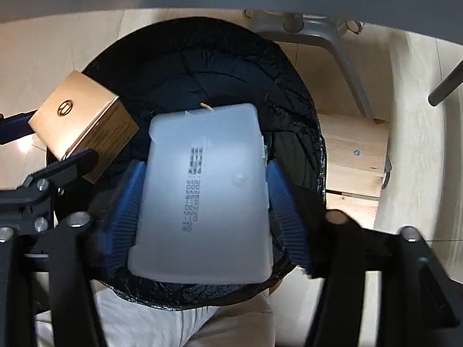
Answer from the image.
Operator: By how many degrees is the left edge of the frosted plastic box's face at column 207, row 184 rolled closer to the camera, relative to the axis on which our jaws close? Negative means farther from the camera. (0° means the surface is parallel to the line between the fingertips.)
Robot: -10
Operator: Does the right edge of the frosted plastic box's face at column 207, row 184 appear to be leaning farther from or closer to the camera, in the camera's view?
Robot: Closer
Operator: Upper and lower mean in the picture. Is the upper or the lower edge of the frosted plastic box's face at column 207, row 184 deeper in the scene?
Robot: Upper
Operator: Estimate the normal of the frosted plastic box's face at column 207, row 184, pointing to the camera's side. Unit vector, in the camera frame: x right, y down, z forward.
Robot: x=-0.09, y=-0.27, z=-0.96
